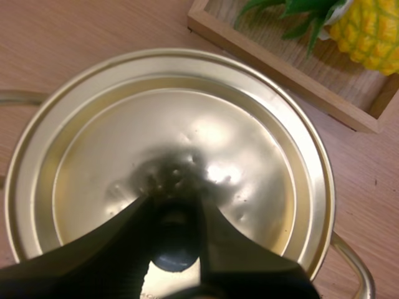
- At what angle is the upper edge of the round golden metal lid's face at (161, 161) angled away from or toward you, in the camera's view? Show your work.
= Normal (right, down, forward): x=0.00, y=0.11, z=-0.99
Result: toward me by 9°
